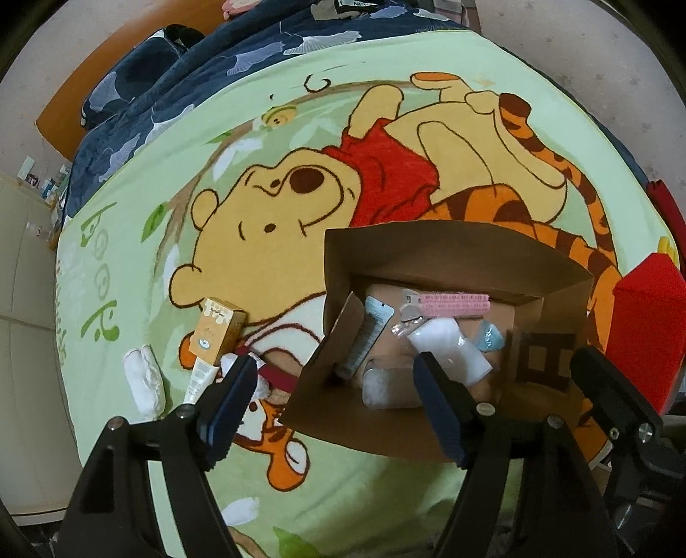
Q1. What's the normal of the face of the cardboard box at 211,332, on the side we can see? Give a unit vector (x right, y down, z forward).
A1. [-0.06, -0.20, -0.98]

